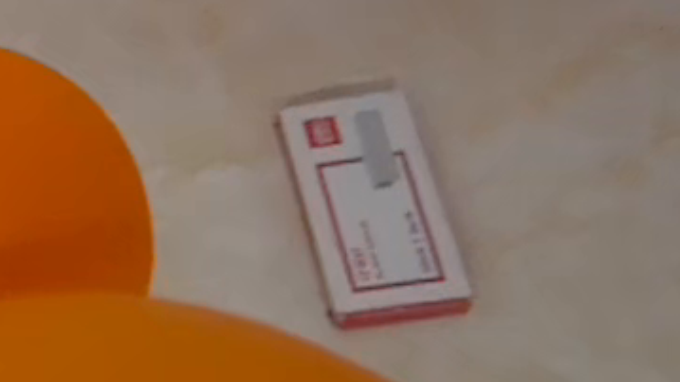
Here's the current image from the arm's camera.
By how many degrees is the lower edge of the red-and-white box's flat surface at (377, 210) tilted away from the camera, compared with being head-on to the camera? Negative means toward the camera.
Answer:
-25
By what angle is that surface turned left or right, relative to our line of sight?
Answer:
right by 13°
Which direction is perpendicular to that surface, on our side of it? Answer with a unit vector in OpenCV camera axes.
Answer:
(0.18, -0.43, -0.89)
